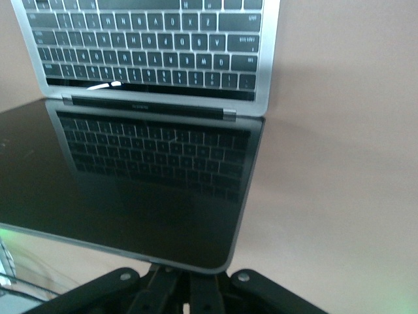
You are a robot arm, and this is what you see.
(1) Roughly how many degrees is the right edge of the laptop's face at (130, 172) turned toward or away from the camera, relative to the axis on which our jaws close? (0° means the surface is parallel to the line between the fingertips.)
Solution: 2 degrees away from the camera
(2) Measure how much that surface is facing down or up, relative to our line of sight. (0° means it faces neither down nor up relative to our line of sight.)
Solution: 57 degrees up
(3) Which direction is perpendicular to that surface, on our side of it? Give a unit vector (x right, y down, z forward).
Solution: x=0.02, y=-0.87, z=-0.50
